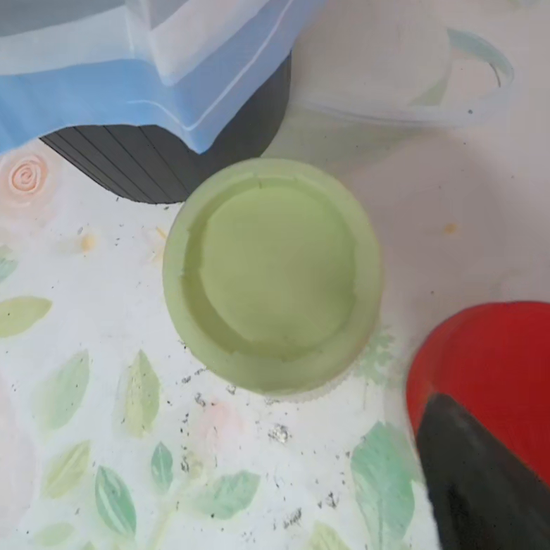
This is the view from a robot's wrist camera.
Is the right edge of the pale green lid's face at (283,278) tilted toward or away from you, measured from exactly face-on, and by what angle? toward me by 6 deg
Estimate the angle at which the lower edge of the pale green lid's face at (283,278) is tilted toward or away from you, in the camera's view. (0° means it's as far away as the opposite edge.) toward me by 8 deg
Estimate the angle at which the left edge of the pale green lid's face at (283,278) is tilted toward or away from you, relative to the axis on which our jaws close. away from me by 15 deg
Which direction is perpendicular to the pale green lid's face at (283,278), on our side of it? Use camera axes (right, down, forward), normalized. [-0.12, -0.15, -0.98]
